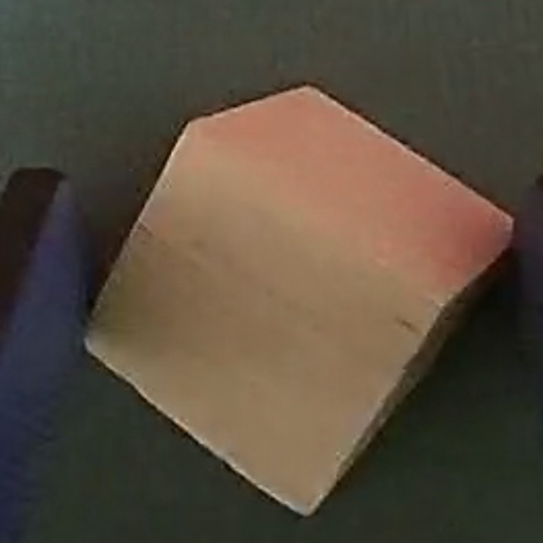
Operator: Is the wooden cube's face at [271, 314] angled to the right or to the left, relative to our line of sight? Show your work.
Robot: Normal (right, down, forward): x=-0.43, y=0.25, z=-0.87
Result: left
